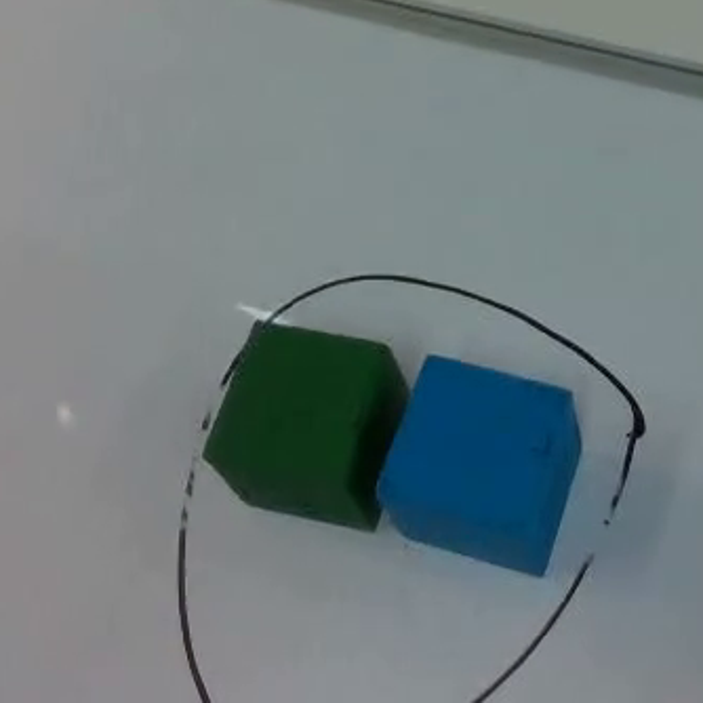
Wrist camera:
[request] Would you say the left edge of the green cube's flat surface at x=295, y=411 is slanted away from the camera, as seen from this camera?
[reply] yes
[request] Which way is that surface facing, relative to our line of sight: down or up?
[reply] up
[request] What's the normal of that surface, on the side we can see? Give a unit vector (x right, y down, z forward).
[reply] (-0.24, -0.42, -0.87)
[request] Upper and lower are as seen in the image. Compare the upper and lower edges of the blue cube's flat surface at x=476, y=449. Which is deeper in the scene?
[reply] the upper edge
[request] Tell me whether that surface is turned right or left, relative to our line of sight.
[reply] left
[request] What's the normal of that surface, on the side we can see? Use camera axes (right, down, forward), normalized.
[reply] (-0.22, -0.42, -0.88)
